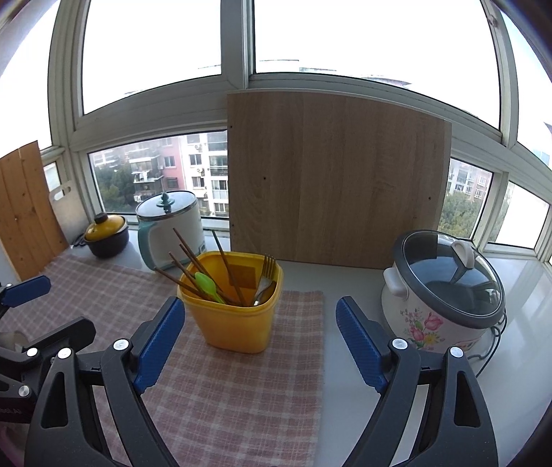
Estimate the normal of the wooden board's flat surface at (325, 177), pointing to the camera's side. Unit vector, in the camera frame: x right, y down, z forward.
(-0.14, 0.38, -0.91)

